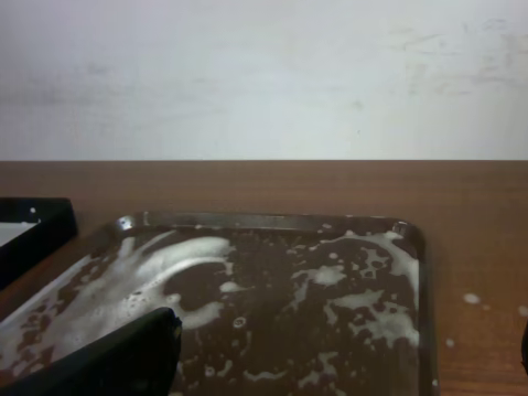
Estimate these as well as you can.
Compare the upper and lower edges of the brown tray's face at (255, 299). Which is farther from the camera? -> Upper.
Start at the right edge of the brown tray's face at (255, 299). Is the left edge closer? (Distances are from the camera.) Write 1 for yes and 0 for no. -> 0
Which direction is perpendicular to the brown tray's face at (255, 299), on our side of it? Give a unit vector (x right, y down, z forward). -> [-0.17, -0.87, -0.46]
